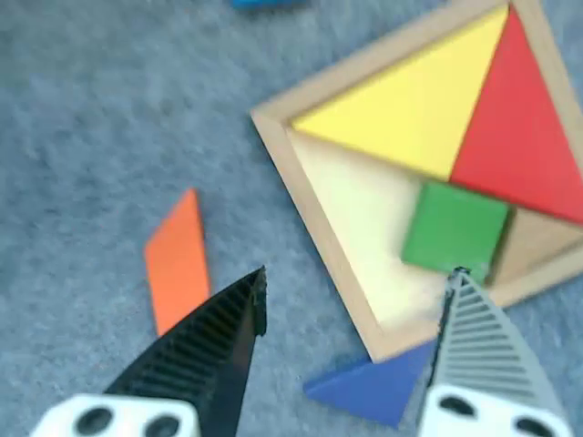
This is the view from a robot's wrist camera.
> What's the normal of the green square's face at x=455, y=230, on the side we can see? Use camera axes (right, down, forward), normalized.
(-0.07, 0.15, -0.99)
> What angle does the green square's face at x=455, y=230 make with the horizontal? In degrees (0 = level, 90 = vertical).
2°
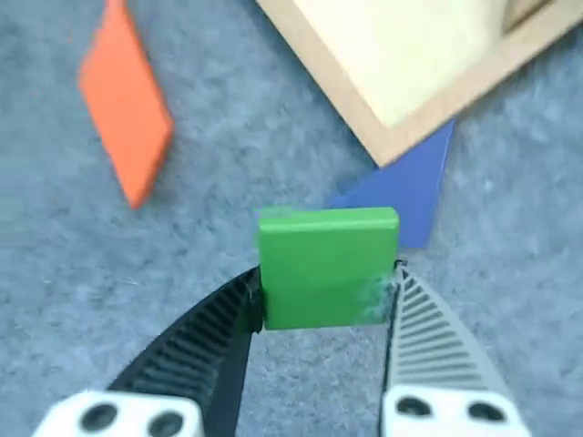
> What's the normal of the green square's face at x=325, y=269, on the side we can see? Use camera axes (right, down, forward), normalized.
(-0.02, 0.32, -0.95)
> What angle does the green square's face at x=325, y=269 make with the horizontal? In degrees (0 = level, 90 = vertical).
8°
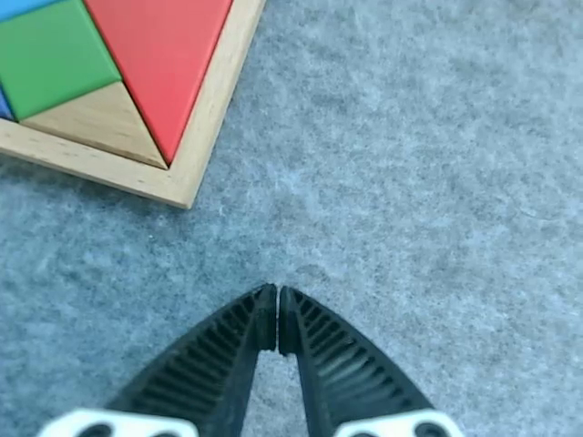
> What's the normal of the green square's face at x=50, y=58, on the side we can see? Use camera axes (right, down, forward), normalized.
(0.10, -0.17, -0.98)
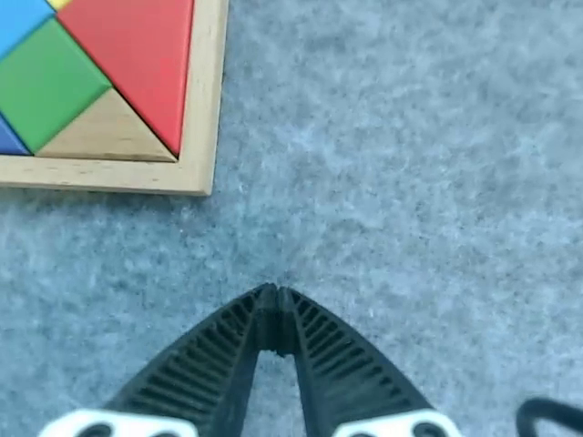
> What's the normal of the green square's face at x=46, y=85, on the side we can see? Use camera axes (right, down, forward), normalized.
(-0.10, -0.10, -0.99)
